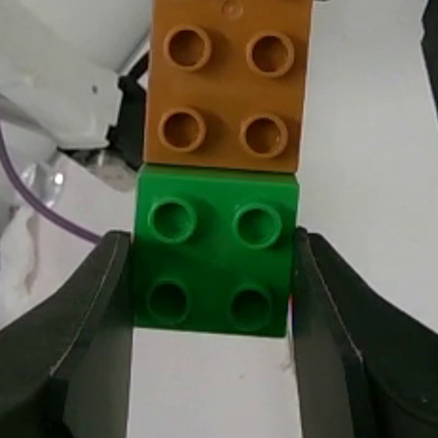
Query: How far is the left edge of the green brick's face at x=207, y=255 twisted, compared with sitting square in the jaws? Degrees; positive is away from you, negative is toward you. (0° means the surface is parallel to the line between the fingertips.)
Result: -2
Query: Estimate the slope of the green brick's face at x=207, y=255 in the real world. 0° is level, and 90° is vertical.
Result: 63°
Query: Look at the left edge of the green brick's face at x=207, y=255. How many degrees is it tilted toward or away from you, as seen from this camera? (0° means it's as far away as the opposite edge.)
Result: 0°
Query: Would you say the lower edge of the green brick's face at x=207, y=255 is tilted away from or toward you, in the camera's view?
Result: away from me
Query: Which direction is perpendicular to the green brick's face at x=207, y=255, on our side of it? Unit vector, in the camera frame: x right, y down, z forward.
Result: [0.02, 0.18, -0.98]
